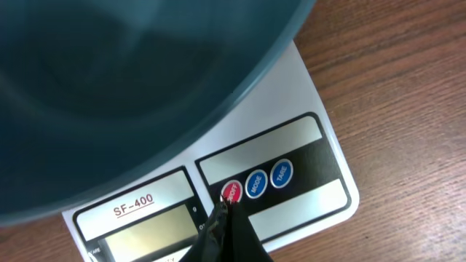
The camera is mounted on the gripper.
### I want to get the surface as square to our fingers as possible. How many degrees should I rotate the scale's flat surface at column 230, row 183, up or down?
Turn it 24° down.

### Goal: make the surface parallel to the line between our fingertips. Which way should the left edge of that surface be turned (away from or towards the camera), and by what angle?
Turn it 1° towards the camera.

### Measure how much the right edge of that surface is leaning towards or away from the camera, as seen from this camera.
2° towards.

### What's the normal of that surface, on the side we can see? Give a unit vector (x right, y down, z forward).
x=-0.02, y=0.03, z=-1.00

